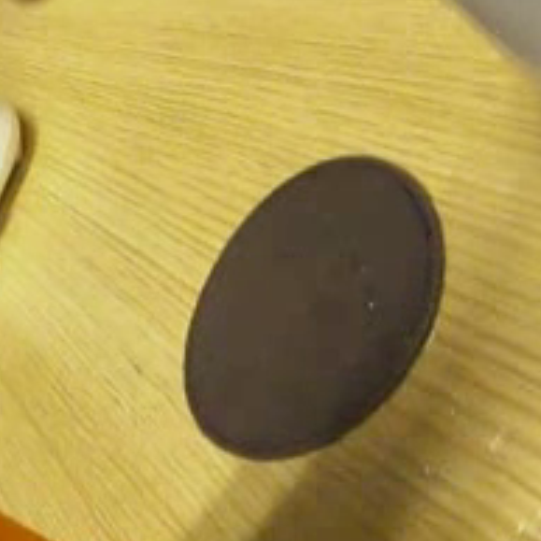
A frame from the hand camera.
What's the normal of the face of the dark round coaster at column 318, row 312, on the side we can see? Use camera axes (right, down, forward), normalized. (-0.67, -0.37, -0.64)
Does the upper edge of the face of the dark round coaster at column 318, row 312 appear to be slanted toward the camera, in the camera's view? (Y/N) N
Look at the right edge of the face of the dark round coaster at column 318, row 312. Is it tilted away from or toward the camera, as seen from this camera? Toward
